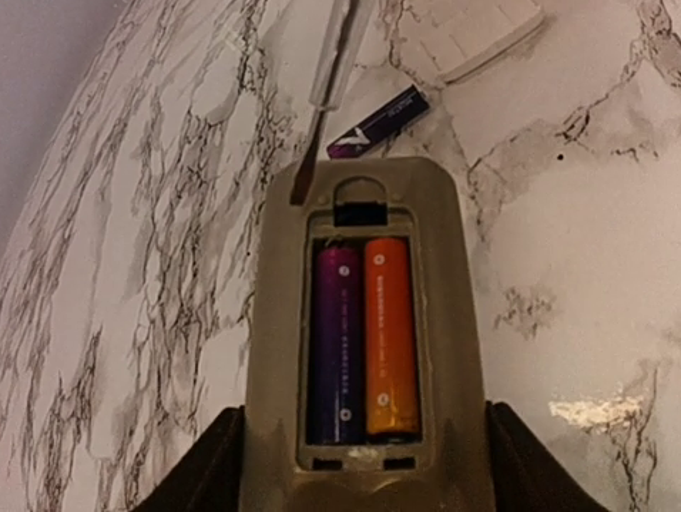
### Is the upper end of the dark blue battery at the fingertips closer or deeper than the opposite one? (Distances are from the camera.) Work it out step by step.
Ends: upper (338, 247); lower (335, 444)
Axis, lower to upper (right, down, forward): x=0.02, y=-0.88, z=0.48
Result: deeper

